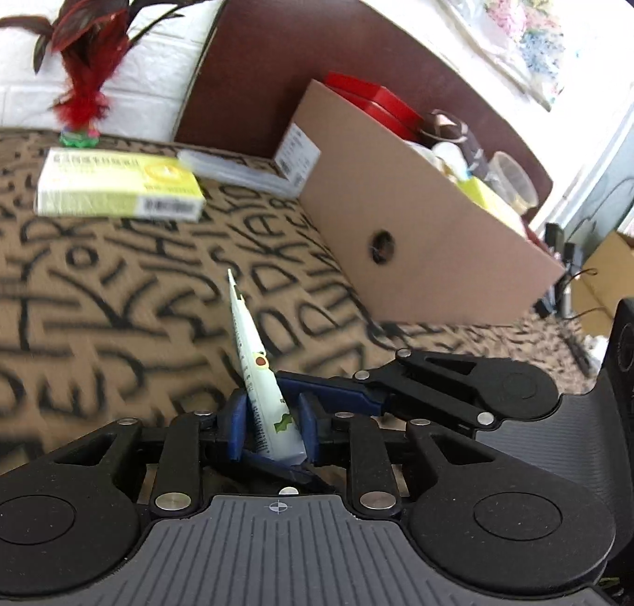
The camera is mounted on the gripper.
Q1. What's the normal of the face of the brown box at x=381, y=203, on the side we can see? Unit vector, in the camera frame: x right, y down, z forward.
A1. [-0.80, -0.04, -0.60]

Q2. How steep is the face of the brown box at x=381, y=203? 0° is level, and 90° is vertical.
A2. 89°

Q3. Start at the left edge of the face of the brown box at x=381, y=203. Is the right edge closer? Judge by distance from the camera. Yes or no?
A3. Yes

